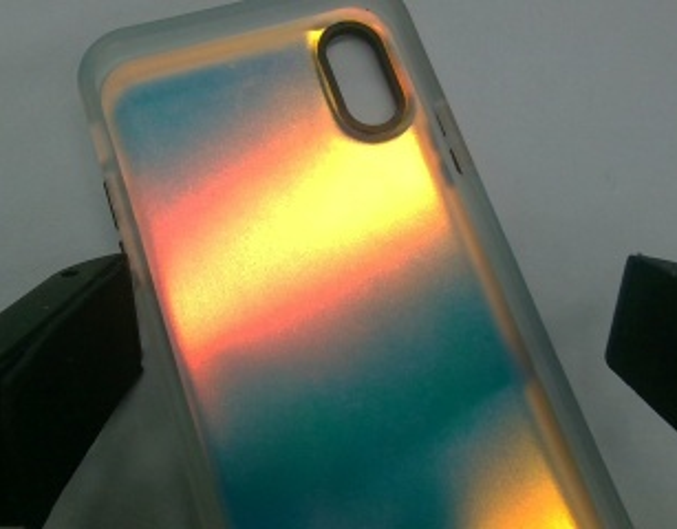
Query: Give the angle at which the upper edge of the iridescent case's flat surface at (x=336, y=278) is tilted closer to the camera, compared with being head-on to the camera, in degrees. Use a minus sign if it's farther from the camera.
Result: -12
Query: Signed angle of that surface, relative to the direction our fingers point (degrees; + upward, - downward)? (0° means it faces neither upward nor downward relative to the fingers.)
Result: 31
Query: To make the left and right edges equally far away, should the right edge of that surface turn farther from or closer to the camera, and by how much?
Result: turn it closer to the camera by 7°
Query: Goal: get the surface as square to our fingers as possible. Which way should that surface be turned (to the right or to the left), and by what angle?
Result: turn it to the left by 6°
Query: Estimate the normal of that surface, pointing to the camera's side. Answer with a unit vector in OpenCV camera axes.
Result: [0.13, -0.24, -0.96]
